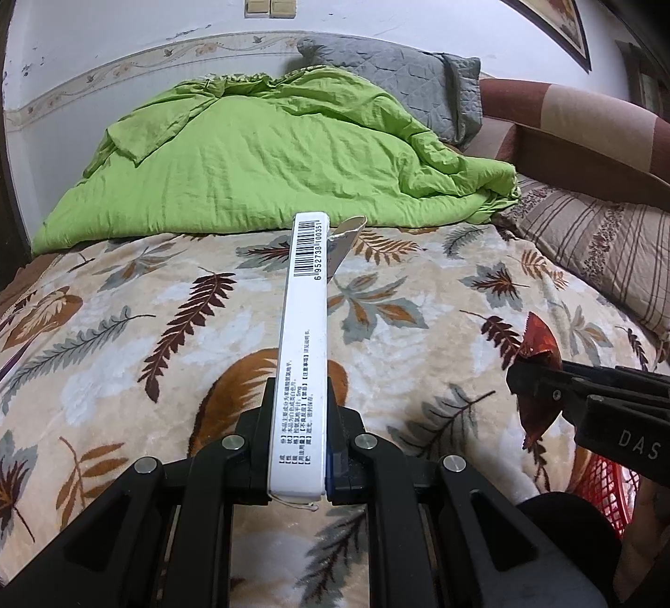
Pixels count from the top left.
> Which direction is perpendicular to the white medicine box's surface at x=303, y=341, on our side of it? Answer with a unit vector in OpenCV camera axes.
x=0.02, y=-0.60, z=-0.80
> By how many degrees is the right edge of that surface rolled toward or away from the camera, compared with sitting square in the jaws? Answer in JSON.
{"direction": "toward", "degrees": 6}
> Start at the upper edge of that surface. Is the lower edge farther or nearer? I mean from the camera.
nearer
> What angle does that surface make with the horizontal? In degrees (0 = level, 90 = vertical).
19°
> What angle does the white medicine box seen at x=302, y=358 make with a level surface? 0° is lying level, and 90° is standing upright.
20°
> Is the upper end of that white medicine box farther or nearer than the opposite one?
farther
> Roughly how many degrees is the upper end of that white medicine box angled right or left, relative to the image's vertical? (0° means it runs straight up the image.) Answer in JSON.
{"direction": "right", "degrees": 4}
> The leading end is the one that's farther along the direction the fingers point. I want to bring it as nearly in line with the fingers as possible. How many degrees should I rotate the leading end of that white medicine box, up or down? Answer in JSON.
{"turn": "down", "degrees": 40}
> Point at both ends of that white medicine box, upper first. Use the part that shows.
x=311, y=211 and x=292, y=503
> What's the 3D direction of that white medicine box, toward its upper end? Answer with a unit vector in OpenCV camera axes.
x=-0.01, y=-0.81, z=0.59
